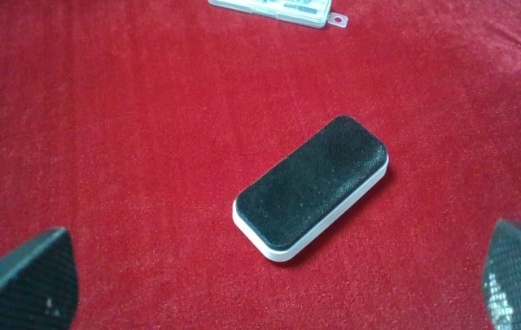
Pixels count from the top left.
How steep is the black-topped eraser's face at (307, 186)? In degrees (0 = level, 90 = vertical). 0 degrees
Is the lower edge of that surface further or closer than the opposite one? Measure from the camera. Closer
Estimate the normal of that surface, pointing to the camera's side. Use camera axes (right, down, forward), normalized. [0.01, -0.48, -0.88]
